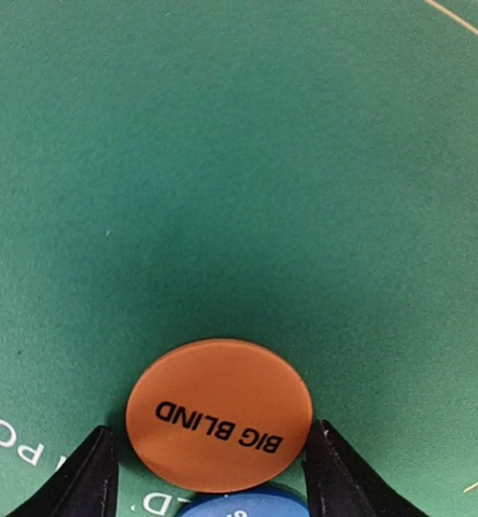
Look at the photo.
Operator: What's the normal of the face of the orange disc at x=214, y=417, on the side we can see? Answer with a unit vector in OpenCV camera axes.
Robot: (0.10, 0.12, -0.99)
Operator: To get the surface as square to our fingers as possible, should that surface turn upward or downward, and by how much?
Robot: Turn it 19 deg down.
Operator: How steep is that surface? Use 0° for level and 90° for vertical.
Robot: 2 deg.
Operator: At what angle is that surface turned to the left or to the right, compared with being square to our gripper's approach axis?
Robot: 1 deg right.
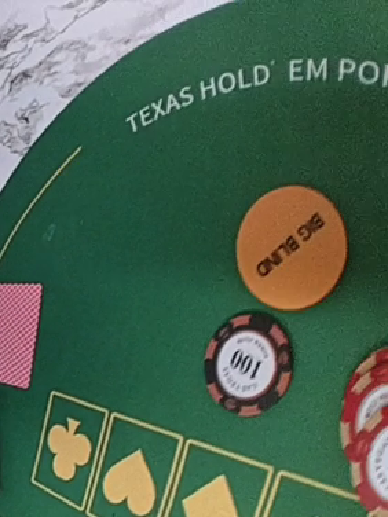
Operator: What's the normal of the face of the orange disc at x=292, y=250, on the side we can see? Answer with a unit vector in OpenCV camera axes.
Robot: (-0.46, -0.19, -0.87)
